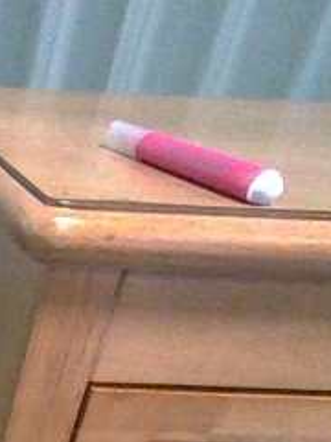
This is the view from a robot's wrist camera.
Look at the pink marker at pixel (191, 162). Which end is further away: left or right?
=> The left end
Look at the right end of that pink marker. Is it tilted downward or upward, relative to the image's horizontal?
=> Downward
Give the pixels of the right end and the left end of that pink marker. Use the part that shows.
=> (281, 194) and (108, 132)
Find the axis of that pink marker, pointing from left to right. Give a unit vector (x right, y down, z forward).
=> [0.55, 0.32, -0.78]
